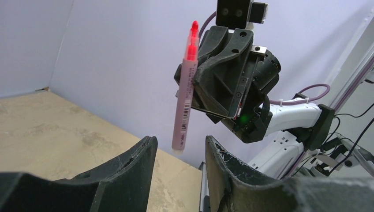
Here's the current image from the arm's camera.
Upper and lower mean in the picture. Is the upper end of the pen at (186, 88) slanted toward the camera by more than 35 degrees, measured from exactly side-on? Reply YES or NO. NO
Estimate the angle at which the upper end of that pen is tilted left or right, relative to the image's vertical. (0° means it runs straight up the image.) right by 8 degrees
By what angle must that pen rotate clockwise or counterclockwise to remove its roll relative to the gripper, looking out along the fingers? turn it counterclockwise by 9 degrees
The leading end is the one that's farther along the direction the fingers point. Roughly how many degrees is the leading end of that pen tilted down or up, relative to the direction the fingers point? up by 61 degrees
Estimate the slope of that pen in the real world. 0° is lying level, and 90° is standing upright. 71 degrees
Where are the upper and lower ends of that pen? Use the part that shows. (196, 20) and (177, 152)
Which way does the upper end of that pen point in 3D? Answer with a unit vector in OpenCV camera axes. x=0.14, y=-0.94, z=-0.31
